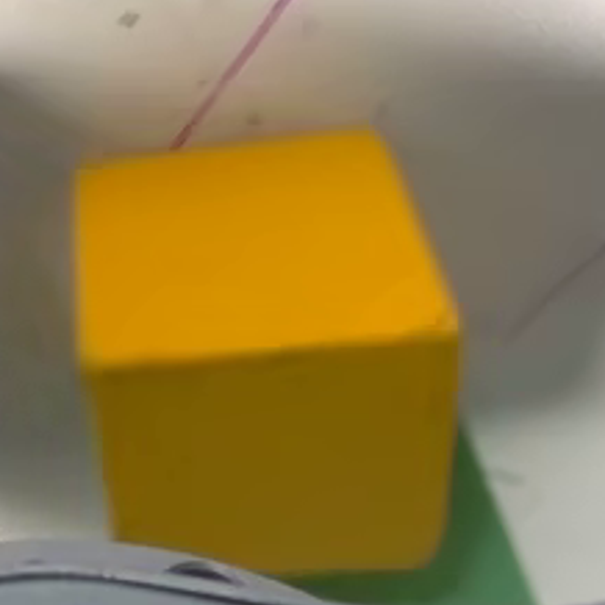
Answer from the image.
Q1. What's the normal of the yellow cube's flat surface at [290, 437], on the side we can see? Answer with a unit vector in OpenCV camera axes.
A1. [0.21, 0.58, -0.79]

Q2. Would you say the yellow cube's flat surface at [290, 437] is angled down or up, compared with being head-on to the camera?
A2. down

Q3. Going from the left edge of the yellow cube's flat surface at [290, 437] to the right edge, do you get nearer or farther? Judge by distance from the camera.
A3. farther

